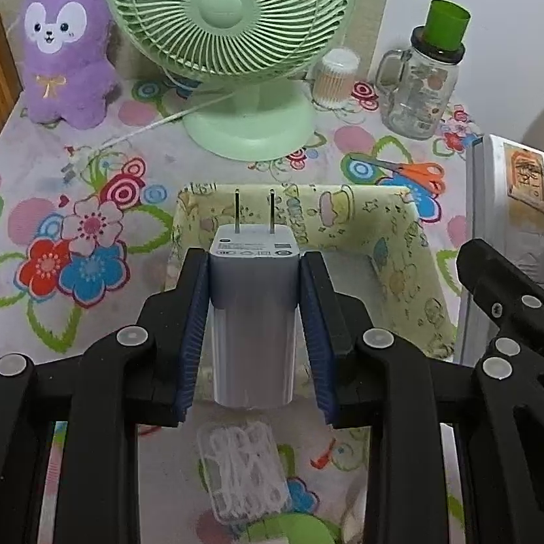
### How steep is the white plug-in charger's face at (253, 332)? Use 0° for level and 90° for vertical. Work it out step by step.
Normal (right, down, forward): x=0.03, y=0.45, z=-0.89
Up: x=0.10, y=-0.47, z=-0.88
Result: 55°

